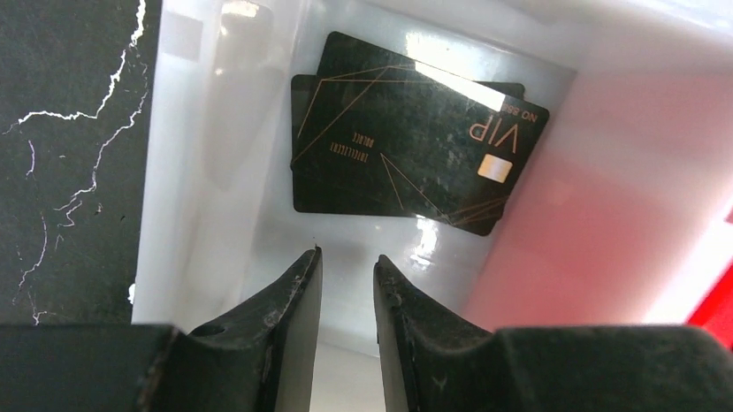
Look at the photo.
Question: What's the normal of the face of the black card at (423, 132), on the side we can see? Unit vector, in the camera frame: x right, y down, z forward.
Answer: (-0.03, 0.36, -0.93)

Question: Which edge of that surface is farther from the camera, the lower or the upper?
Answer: Lower.

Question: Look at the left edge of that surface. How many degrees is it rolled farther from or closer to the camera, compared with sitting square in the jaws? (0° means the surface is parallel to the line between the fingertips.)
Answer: Farther by 4°.

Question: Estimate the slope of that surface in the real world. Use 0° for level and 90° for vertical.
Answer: 2°.

